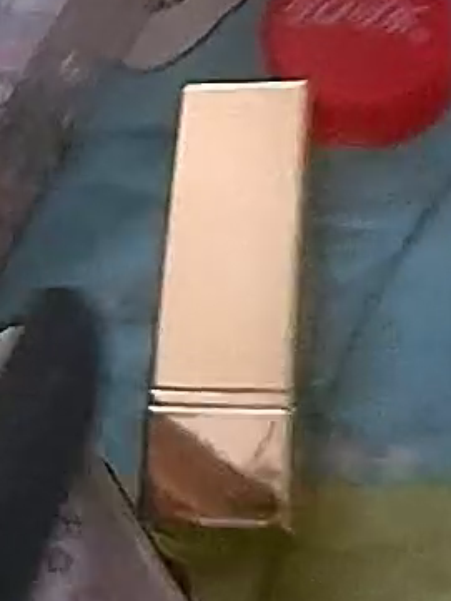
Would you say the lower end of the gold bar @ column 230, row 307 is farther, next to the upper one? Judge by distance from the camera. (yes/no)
No

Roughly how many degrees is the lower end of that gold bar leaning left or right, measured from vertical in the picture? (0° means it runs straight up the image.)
Left by 3 degrees

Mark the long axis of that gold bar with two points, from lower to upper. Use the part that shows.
column 220, row 535 and column 243, row 78

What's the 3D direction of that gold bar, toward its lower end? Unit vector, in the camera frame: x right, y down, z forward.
x=-0.06, y=0.94, z=-0.34

